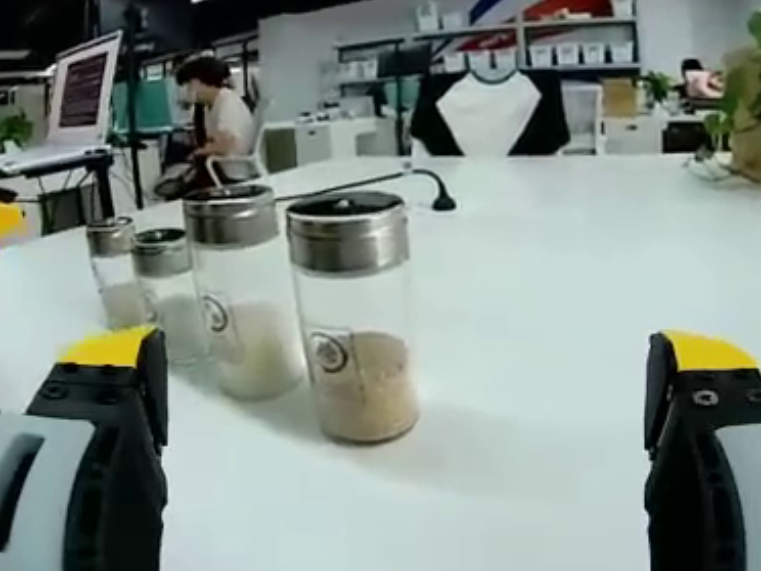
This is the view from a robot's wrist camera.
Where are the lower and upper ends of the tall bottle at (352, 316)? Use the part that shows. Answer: (369, 444) and (339, 187)
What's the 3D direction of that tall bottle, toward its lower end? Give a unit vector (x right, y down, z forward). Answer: (0.07, 0.91, 0.42)
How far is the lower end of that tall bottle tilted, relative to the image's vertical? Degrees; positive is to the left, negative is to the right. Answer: -7
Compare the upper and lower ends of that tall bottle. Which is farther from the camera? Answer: lower
